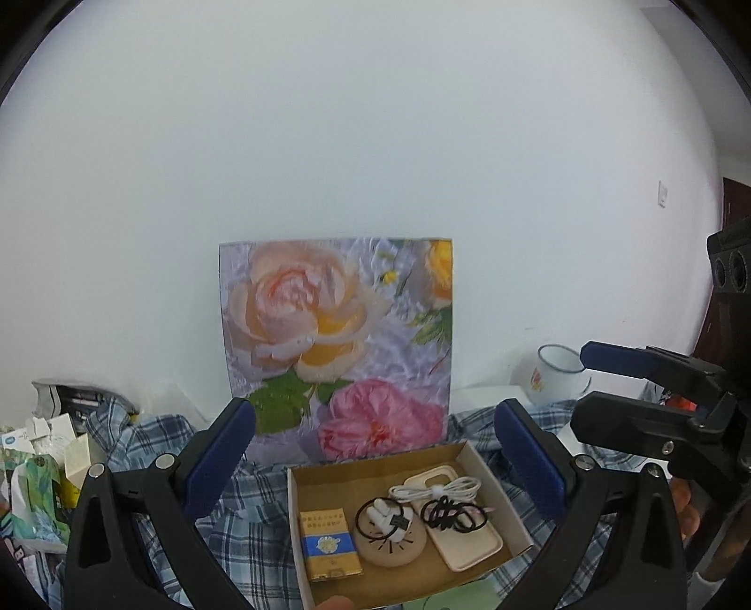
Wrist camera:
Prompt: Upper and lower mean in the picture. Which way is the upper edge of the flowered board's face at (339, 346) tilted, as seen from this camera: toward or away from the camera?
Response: Toward

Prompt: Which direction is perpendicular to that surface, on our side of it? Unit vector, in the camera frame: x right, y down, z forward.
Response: x=0.20, y=0.07, z=-0.98

